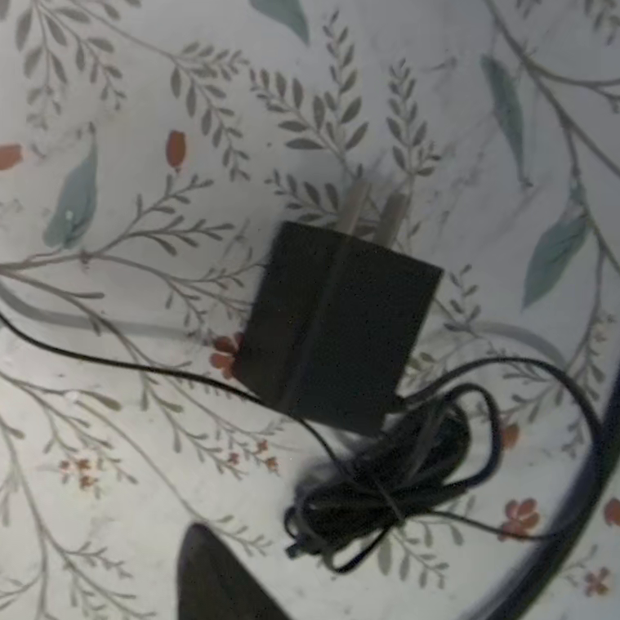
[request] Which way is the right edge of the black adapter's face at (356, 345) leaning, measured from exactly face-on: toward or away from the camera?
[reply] away from the camera
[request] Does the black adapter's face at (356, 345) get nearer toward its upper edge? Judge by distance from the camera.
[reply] yes
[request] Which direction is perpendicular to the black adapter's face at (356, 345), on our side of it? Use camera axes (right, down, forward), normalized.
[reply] (0.55, 0.27, -0.79)
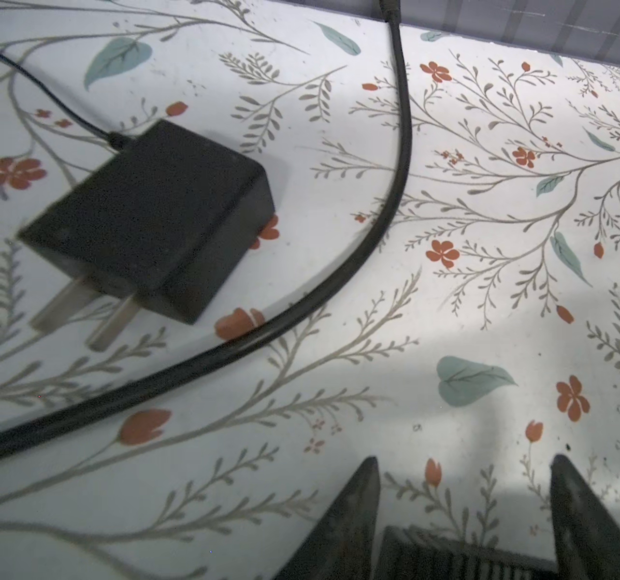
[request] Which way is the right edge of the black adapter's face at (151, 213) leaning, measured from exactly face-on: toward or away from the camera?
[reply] toward the camera
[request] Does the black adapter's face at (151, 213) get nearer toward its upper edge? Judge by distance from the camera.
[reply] no
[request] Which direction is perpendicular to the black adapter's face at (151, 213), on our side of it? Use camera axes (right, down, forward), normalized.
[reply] (-0.07, -0.42, -0.90)
